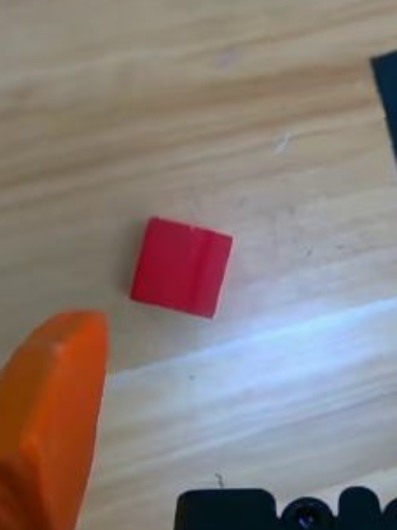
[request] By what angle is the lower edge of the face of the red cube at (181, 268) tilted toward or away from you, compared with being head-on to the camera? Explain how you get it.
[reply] Normal (right, down, forward): x=0.05, y=0.02, z=-1.00
Result: 1° away from me
